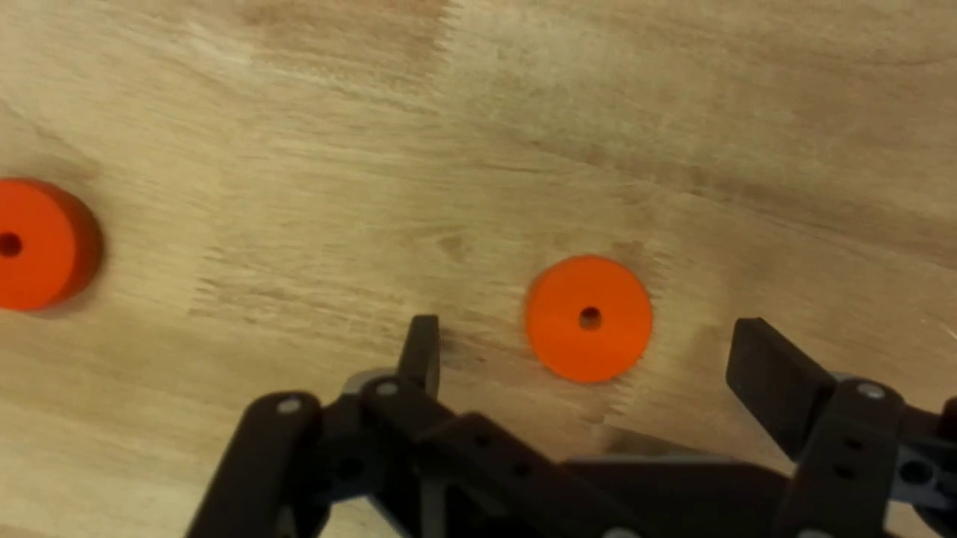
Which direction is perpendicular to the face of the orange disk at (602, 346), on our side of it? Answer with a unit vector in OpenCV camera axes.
x=0.01, y=0.10, z=-0.99
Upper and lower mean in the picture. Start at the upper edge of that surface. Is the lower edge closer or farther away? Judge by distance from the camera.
Farther away
